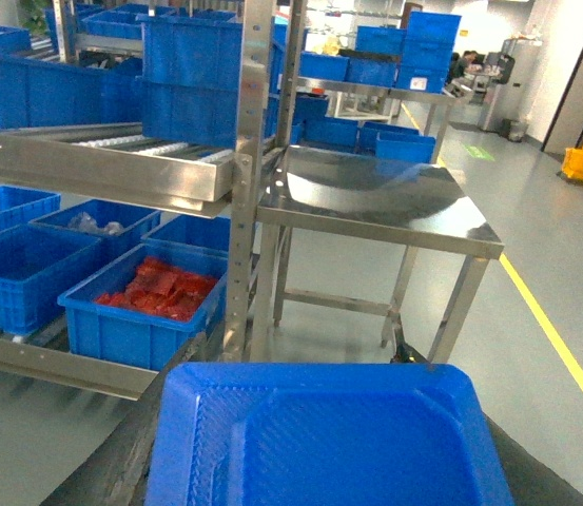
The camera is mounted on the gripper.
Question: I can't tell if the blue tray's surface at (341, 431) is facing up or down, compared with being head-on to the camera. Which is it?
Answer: up

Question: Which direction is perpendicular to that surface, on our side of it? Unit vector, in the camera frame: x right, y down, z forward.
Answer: [-0.02, -0.54, -0.84]

